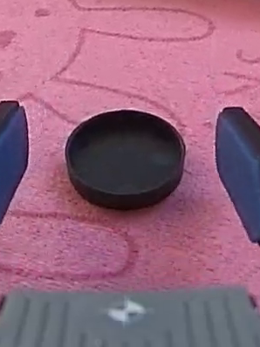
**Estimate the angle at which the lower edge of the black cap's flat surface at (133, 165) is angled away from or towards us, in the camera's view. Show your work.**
Normal (right, down, forward): [-0.08, 0.13, -0.99]
Result: Away by 7°.

